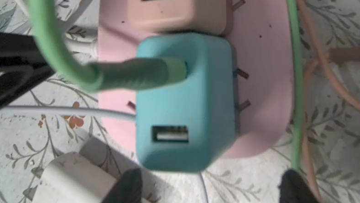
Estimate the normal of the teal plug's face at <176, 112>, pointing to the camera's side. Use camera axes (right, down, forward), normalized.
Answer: [-0.34, 0.12, -0.93]
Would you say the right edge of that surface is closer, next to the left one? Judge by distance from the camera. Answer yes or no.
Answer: yes
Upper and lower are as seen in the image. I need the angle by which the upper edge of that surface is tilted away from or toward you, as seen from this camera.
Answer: toward me by 9°
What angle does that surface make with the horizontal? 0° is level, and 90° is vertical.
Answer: 3°
